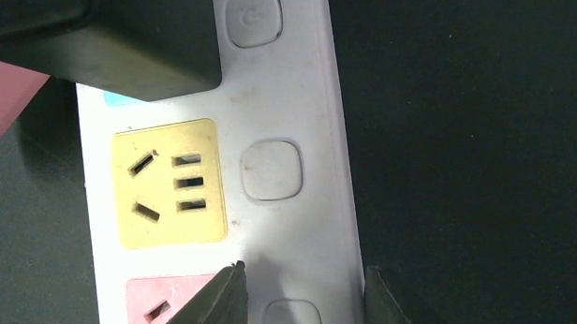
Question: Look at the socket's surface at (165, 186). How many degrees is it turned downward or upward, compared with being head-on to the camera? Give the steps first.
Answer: Normal (right, down, forward): [-0.22, 0.00, -0.98]
Result: Downward by 4°.

